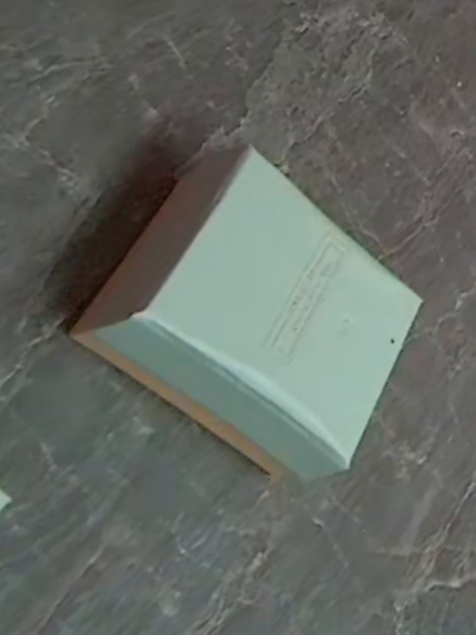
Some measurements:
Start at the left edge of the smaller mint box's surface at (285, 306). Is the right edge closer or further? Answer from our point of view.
Further
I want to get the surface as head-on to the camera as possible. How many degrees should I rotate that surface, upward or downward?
Turn it 10° down
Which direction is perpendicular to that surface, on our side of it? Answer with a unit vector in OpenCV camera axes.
(0.64, -0.12, -0.76)
